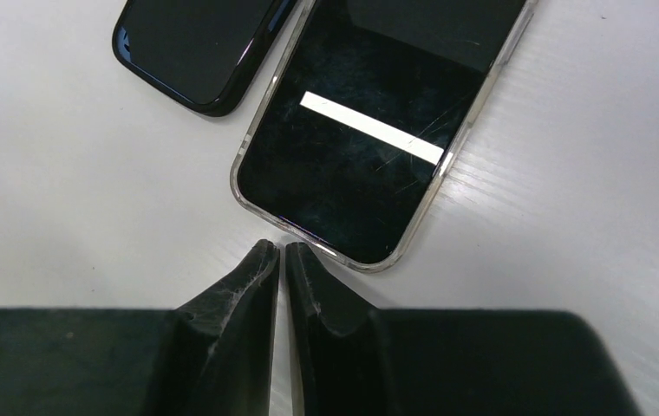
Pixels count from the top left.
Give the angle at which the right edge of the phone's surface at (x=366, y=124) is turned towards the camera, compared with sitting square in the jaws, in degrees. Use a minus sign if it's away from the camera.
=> 20
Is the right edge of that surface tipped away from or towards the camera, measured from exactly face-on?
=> towards
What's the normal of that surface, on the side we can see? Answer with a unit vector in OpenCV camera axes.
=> [-0.24, -0.04, -0.97]
